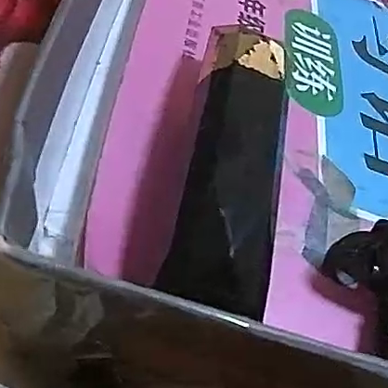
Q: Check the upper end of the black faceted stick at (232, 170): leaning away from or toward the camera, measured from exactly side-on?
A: Away from the camera.
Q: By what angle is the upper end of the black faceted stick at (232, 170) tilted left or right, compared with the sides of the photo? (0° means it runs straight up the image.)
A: Right by 8°.
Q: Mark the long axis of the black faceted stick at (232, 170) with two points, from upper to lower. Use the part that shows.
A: (253, 28) and (211, 313)
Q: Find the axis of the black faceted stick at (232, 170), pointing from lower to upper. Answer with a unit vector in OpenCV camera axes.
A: x=0.15, y=-0.81, z=0.56
